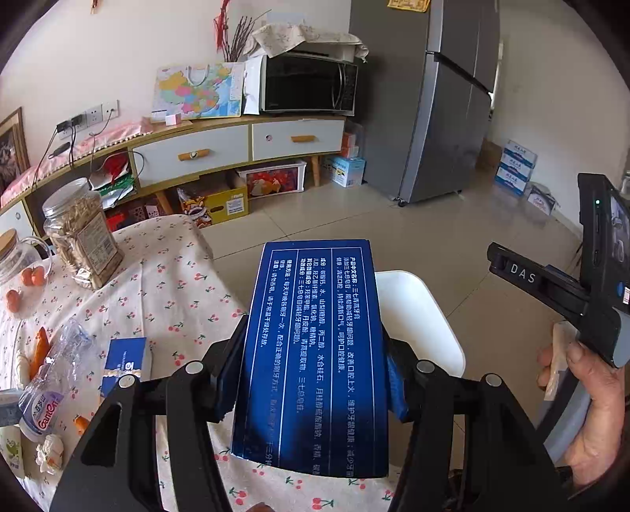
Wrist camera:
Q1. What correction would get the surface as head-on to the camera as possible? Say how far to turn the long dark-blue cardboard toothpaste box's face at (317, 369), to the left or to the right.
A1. Turn it right by 2°.

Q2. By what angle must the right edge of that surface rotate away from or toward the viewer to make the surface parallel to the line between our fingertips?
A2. Turn it away from the viewer by 5°.

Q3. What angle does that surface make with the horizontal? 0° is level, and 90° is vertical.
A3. 12°.

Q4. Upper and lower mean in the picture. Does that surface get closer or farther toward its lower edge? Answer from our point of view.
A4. Closer.

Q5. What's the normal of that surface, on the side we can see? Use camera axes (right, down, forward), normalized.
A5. x=-0.05, y=-0.64, z=-0.76

